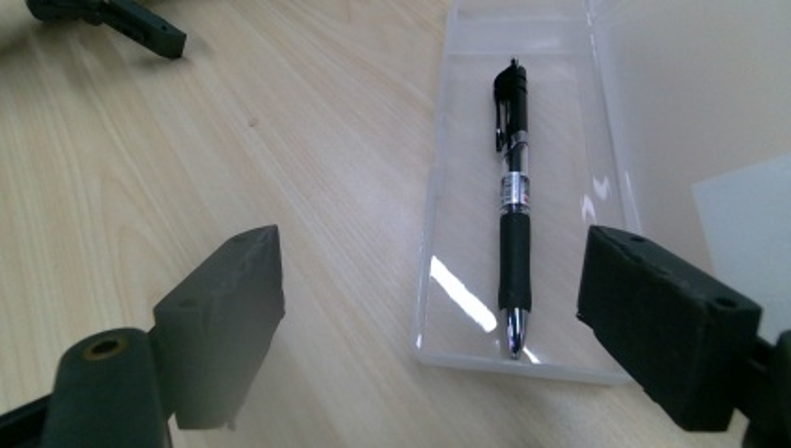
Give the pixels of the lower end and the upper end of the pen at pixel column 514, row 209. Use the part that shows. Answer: column 514, row 357 and column 512, row 58
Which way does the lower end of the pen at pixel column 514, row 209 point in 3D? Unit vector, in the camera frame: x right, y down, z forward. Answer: (-0.14, 0.86, -0.49)
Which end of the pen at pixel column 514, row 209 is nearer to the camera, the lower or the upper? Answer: the lower end
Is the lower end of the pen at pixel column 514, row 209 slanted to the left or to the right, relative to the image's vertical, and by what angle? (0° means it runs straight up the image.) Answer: 0 deg
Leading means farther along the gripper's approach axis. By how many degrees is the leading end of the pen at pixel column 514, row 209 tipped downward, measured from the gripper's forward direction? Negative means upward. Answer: -42
